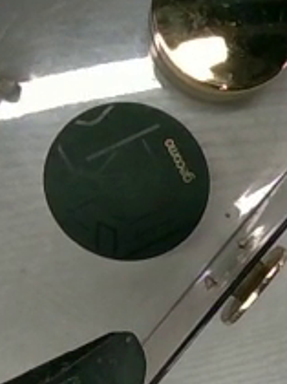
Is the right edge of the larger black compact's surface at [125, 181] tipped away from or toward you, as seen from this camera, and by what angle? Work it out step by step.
Normal (right, down, forward): x=0.00, y=0.02, z=-1.00
Result: toward by 1 deg
